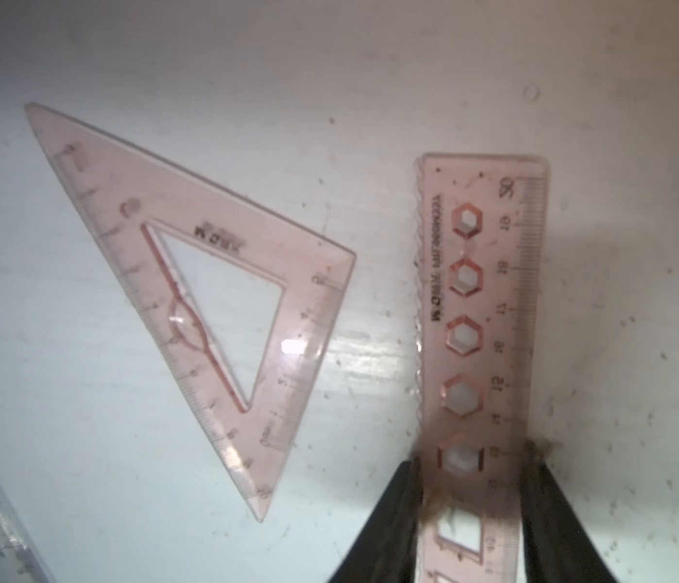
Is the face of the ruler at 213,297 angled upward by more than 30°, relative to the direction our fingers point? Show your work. Normal (right, down, forward): (-0.41, 0.22, -0.89)
Fingers: (0.33, -0.45, 0.83)
Result: No.
